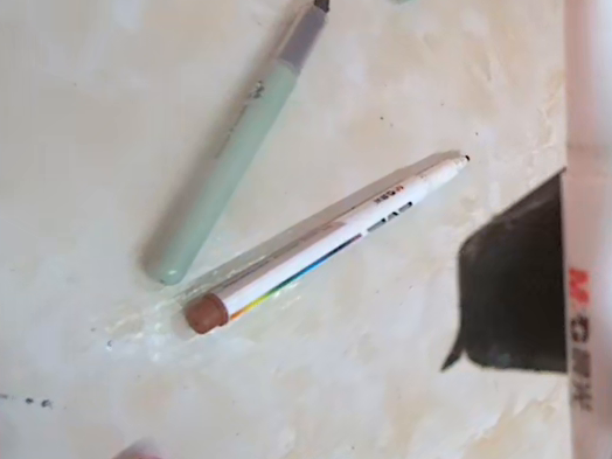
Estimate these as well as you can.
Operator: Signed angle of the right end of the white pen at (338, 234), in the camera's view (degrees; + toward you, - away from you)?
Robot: -37
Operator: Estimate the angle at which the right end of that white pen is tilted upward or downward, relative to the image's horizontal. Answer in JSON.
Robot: {"direction": "up", "degrees": 31}
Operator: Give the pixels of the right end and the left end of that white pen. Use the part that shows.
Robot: (468, 154) and (189, 324)
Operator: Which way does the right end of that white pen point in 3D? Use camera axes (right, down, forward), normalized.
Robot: x=0.72, y=-0.41, z=0.55
